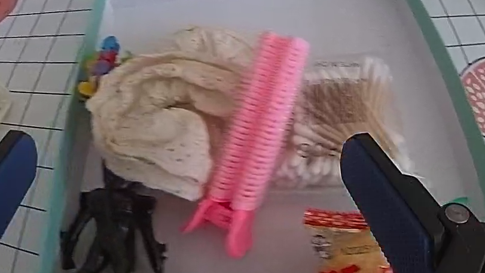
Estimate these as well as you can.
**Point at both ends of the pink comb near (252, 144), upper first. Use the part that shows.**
(285, 35) and (214, 250)

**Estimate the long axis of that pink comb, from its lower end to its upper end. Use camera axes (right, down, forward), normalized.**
x=0.30, y=-0.95, z=-0.08

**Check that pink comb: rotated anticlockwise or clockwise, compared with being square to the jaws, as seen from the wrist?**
clockwise

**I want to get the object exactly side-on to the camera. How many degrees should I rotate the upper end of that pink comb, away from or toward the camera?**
turn it away from the camera by 6 degrees

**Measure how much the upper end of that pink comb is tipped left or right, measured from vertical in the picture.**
right by 18 degrees

